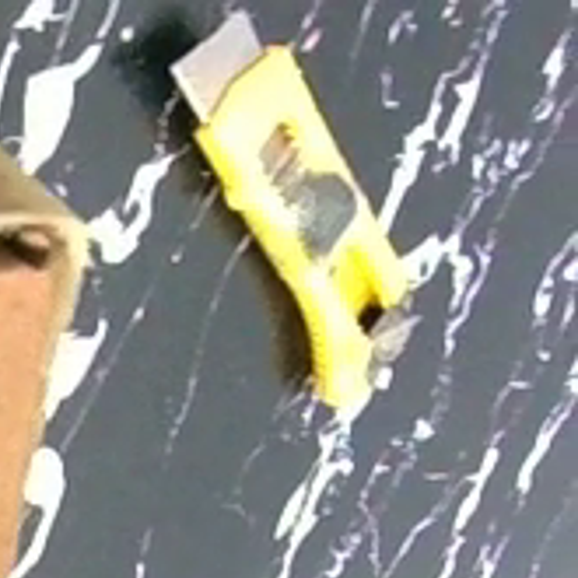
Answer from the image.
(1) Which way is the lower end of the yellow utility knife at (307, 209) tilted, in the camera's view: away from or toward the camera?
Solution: Away from the camera
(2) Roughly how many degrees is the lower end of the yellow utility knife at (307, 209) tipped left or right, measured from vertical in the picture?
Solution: 28° right
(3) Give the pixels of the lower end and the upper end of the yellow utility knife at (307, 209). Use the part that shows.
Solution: (398, 385) and (213, 30)
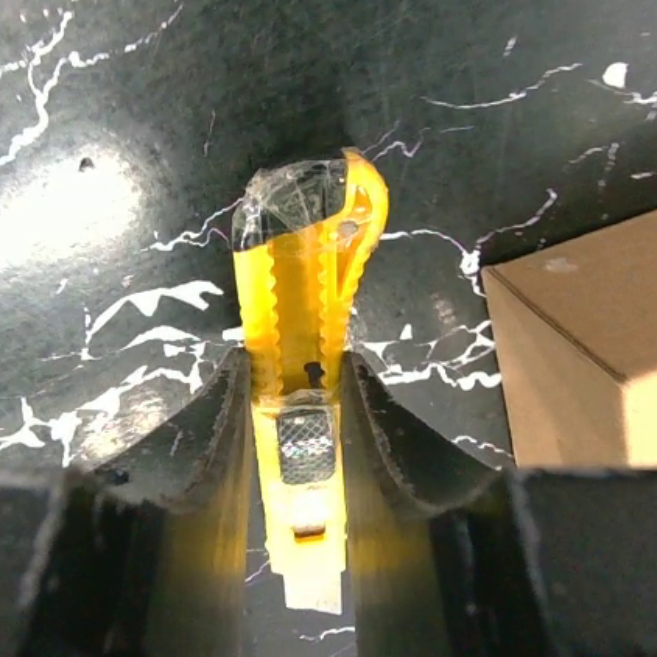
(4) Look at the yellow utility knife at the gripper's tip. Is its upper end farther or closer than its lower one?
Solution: Closer
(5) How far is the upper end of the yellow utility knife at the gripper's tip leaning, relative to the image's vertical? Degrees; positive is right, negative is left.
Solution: 0
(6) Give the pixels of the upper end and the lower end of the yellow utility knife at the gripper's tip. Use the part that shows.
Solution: (302, 146) and (300, 611)
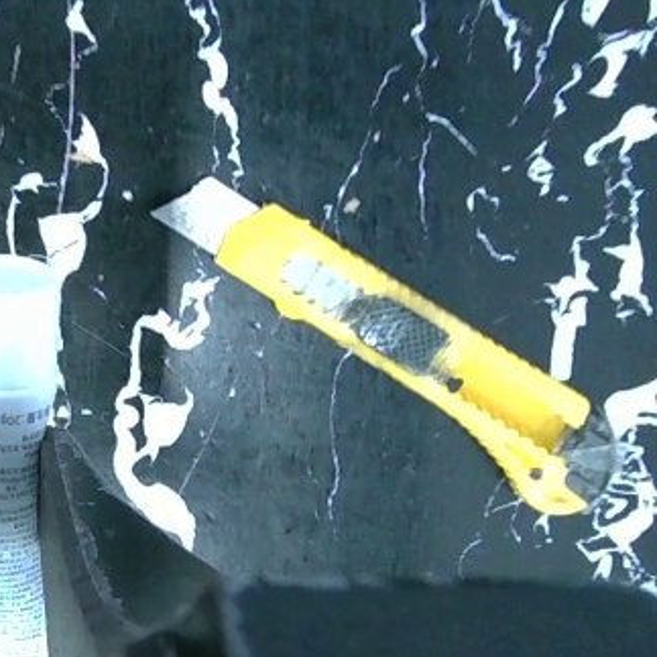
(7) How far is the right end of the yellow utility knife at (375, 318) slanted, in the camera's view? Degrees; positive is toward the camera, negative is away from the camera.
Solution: -20
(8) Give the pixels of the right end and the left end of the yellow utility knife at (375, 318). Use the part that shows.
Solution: (620, 478) and (171, 186)
